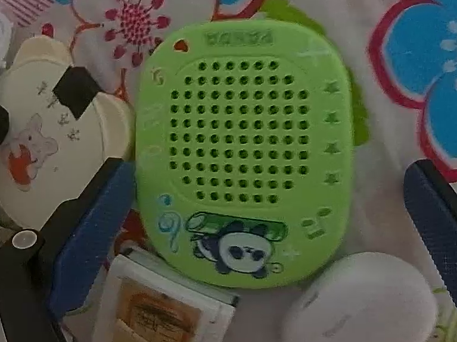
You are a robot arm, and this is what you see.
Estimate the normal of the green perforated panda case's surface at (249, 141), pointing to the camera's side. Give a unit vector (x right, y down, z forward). (-0.23, 0.10, -0.97)
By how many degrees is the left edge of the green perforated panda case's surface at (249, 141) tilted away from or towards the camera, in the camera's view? away from the camera by 10°
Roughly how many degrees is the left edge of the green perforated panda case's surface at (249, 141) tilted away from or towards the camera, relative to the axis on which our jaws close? away from the camera by 7°
